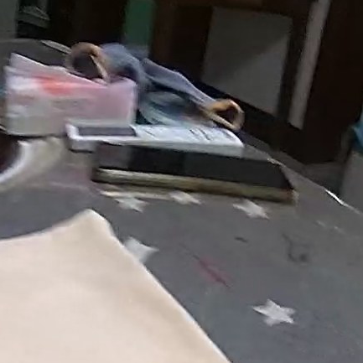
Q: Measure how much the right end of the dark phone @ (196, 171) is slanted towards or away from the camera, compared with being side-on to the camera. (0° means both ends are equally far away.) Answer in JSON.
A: {"direction": "away", "degrees": 11}
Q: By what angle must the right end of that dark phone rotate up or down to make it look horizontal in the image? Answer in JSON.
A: {"turn": "up", "degrees": 6}
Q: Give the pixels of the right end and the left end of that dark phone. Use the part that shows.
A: (297, 183) and (94, 163)
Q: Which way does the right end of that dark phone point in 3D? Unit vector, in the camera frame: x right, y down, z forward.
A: x=0.98, y=0.09, z=0.16
